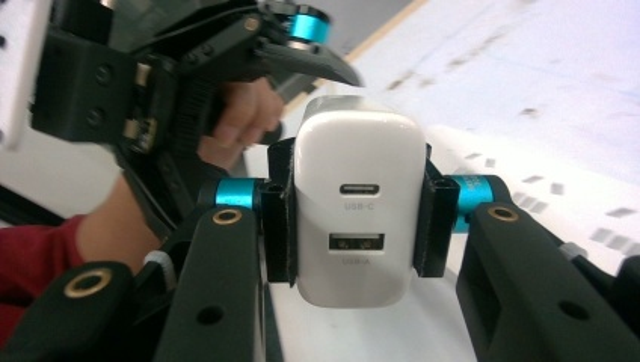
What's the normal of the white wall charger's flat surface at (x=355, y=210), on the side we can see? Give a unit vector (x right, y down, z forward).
[-0.02, 0.28, -0.96]
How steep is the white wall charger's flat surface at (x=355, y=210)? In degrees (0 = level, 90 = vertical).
68 degrees
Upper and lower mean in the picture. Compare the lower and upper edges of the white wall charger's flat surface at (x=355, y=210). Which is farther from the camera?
lower
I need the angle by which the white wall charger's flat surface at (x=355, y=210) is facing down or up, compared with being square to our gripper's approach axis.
up by 2 degrees
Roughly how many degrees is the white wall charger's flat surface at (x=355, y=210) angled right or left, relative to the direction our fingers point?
left by 1 degree
